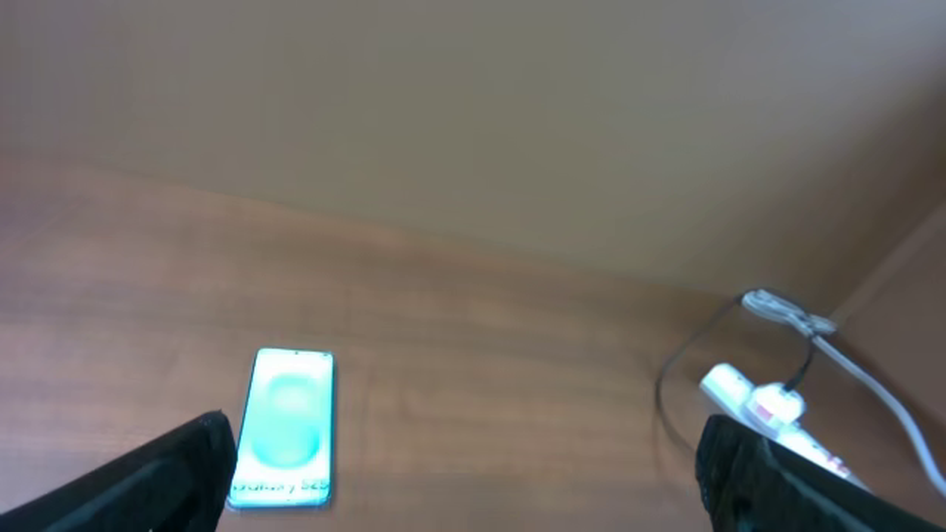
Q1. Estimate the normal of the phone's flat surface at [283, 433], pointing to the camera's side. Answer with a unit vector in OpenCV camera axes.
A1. x=0.30, y=-0.80, z=-0.52

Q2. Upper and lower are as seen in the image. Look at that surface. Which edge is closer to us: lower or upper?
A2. Lower.

